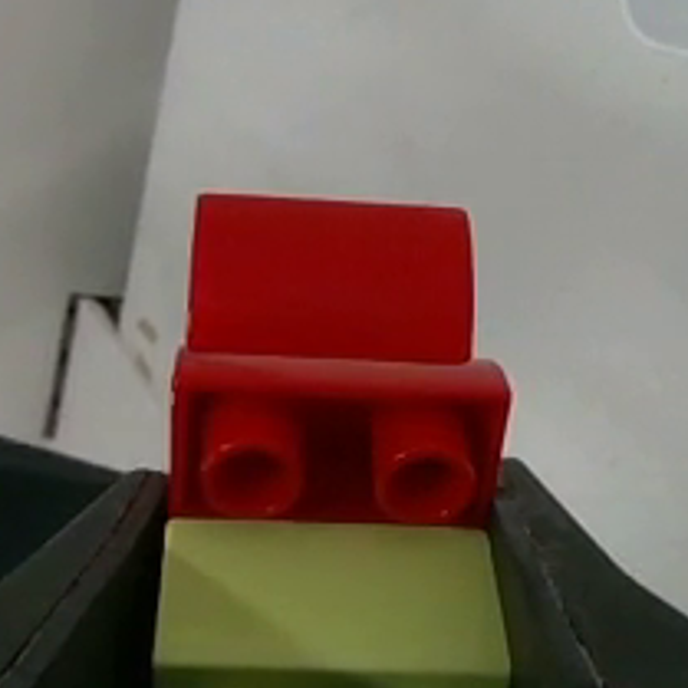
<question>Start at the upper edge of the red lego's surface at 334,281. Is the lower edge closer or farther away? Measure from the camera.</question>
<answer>Closer</answer>
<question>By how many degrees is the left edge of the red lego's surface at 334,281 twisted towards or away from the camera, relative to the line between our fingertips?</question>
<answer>Towards by 3 degrees</answer>
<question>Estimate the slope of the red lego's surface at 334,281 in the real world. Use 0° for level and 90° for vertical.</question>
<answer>66 degrees</answer>
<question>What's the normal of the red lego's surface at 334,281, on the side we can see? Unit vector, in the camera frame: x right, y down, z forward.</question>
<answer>x=0.02, y=-0.48, z=-0.87</answer>
